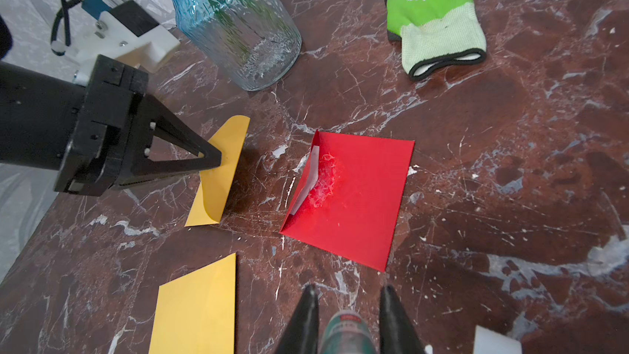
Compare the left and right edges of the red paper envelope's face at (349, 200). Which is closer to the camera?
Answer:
Right
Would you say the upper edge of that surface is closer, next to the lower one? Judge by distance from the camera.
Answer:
Nope
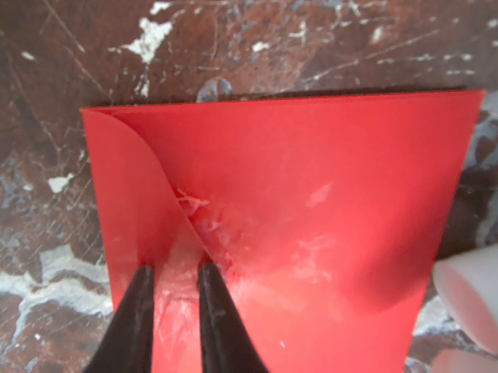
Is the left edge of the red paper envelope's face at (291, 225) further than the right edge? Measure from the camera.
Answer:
Nope
